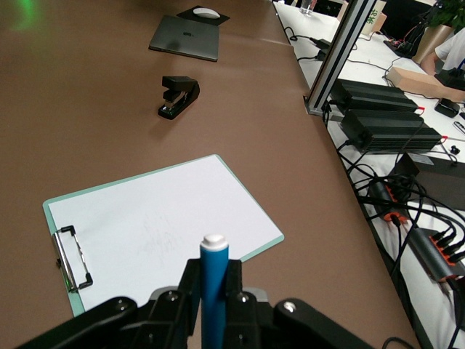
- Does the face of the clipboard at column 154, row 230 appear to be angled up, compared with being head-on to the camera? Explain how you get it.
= Normal (right, down, forward): x=0.22, y=-0.70, z=-0.68
Result: Yes.
